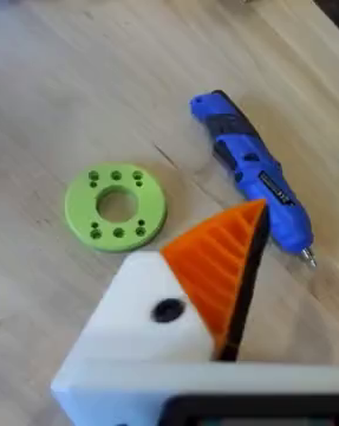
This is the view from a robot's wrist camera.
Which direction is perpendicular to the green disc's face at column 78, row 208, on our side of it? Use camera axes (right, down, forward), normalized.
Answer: x=0.08, y=-0.26, z=-0.96
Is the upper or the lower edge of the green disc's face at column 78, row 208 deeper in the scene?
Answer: the upper edge
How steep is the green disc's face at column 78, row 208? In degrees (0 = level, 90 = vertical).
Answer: 1°
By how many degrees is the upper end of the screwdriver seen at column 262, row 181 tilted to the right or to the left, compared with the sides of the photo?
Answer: to the left by 34°
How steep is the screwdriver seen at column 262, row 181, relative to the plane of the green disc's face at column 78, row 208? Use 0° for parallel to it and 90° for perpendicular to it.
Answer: 2°
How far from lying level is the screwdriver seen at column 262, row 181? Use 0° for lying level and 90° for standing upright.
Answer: 3°
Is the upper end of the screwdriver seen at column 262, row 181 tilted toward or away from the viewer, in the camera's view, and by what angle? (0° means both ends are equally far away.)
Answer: away from the viewer by 11°
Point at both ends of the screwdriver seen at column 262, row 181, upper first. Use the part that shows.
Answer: column 202, row 92 and column 318, row 264
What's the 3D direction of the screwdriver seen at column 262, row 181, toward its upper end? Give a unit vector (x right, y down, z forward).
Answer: x=-0.51, y=-0.83, z=0.23
